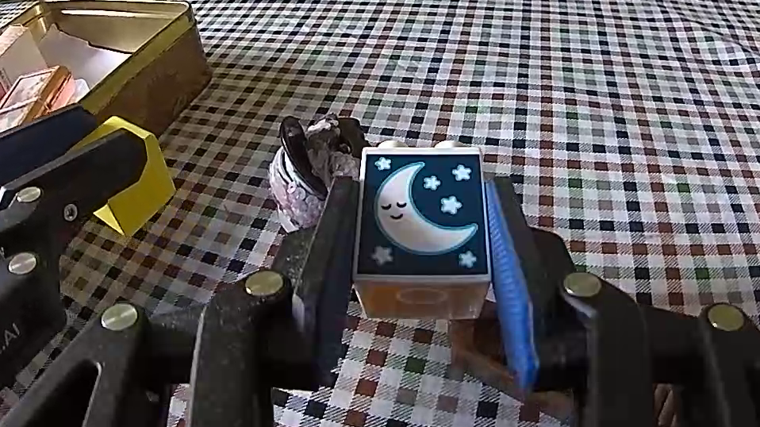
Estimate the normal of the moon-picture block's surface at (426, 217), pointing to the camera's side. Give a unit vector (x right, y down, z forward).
x=-0.08, y=-0.48, z=-0.87

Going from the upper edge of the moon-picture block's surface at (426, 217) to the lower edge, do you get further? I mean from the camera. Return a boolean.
False

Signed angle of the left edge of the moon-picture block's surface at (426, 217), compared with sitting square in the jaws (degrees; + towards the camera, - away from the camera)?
-1

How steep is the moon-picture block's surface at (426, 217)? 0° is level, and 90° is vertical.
12°

